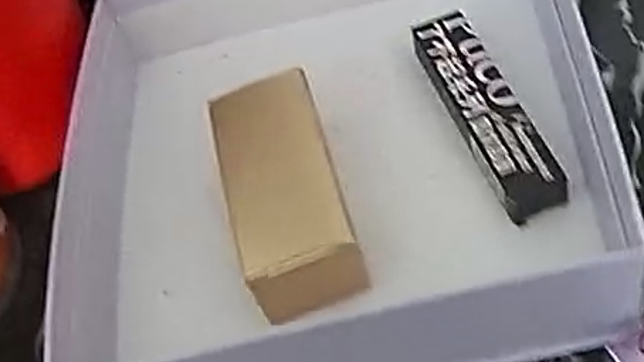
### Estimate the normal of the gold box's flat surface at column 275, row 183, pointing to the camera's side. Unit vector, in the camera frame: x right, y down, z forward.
(-0.20, -0.61, -0.77)

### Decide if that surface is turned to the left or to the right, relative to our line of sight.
to the left

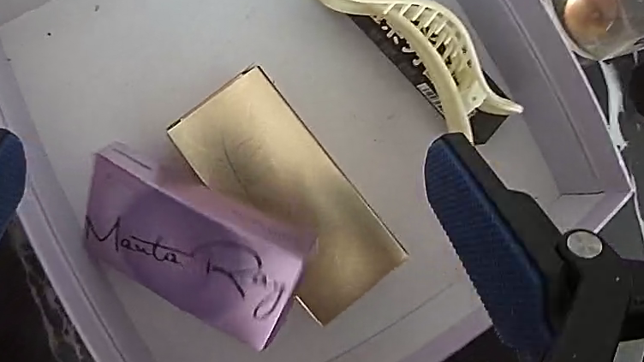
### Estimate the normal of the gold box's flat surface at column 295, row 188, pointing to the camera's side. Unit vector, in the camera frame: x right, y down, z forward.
(0.22, 0.02, -0.98)

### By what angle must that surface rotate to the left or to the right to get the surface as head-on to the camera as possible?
turn it to the left by 10°

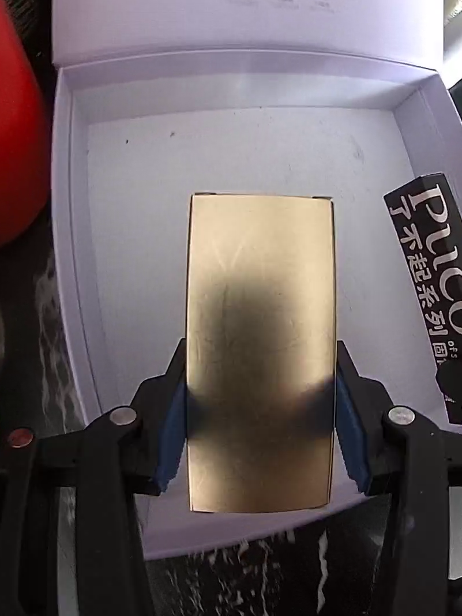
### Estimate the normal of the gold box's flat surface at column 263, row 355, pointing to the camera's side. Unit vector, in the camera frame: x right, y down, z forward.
(0.03, 0.00, -1.00)

